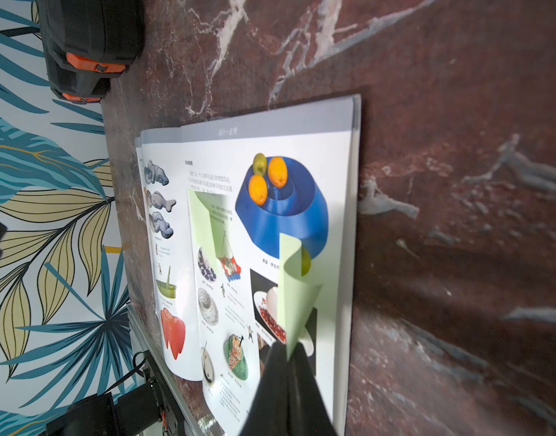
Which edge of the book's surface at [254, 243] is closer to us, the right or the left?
Right.
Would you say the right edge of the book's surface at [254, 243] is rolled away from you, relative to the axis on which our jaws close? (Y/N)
N
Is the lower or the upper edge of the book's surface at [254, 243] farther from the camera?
Lower.
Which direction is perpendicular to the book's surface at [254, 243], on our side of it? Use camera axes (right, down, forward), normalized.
[-0.73, 0.16, -0.66]
